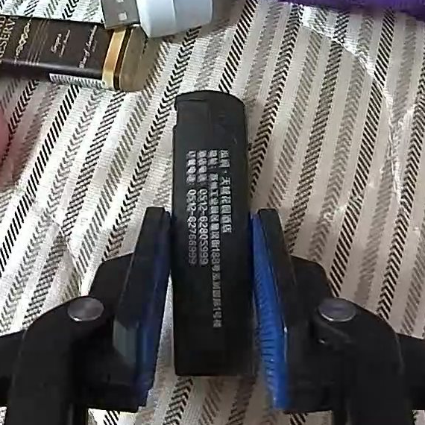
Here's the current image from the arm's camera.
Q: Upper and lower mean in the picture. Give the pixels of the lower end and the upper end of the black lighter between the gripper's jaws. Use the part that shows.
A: x=218, y=376 and x=205, y=90
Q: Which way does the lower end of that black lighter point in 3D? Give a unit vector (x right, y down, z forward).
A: (0.04, 0.98, -0.18)
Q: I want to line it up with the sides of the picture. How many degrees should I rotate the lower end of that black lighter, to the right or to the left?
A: turn it left by 2°
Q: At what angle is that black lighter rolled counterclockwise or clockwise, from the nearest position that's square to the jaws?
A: CCW by 3°
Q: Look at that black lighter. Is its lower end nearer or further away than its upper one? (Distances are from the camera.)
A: nearer
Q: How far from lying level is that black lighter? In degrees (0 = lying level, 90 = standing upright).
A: 1°
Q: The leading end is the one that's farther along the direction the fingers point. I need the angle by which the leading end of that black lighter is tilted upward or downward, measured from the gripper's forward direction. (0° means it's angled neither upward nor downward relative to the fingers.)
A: up by 52°
